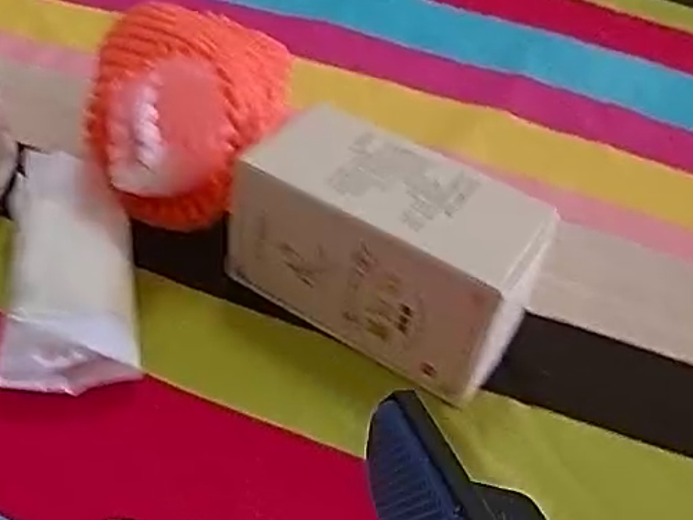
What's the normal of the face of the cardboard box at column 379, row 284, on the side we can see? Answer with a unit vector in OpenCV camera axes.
(-0.52, 0.48, -0.70)
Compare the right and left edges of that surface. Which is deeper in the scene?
the left edge
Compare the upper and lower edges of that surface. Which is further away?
the lower edge
